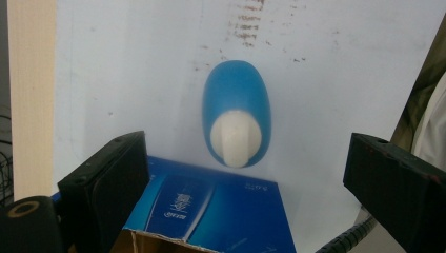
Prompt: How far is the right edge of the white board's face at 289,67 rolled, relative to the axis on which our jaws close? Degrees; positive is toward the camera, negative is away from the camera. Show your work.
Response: Normal (right, down, forward): [-0.07, 0.24, -0.97]
Line between the fingertips: [1.00, 0.00, 0.00]
Result: 4

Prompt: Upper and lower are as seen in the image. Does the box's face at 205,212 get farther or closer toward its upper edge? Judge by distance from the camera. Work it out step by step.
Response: Normal (right, down, forward): [0.20, -0.95, -0.24]
Result: Farther.

